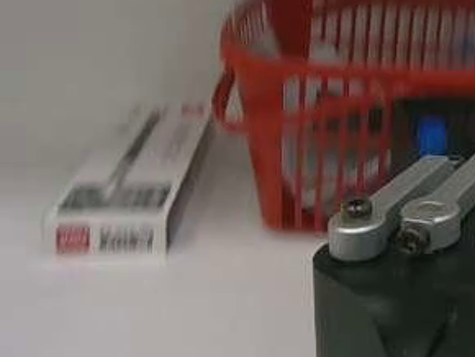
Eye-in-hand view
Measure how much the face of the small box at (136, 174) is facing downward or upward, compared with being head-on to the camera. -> 60 deg upward
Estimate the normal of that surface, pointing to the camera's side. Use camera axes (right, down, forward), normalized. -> (-0.01, -0.86, -0.51)
